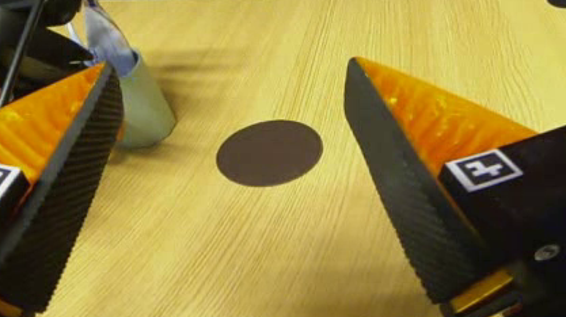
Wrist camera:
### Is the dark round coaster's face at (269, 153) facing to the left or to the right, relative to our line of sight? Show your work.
Normal (right, down, forward): (-0.21, -0.58, -0.79)
Result: Left.

